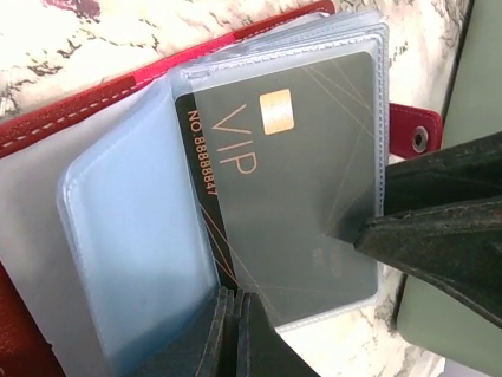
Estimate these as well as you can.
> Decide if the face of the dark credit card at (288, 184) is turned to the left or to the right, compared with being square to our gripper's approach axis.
right
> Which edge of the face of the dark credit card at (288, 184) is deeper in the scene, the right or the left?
right
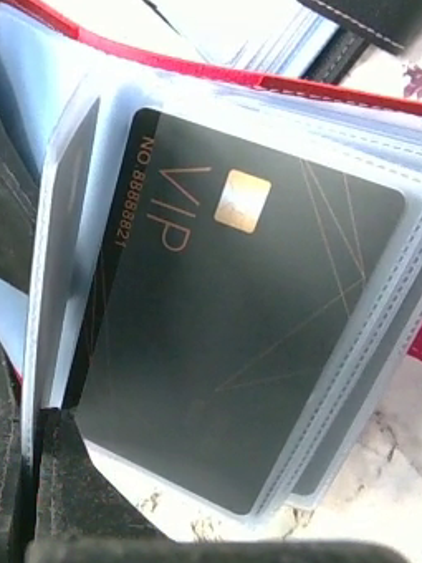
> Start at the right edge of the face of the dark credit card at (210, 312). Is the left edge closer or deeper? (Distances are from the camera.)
deeper
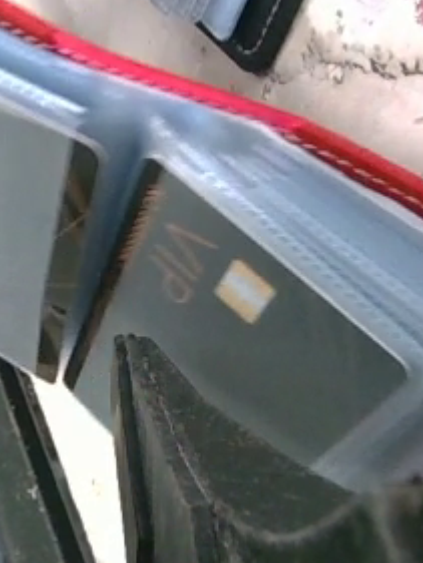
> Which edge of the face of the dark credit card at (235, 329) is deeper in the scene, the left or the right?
left
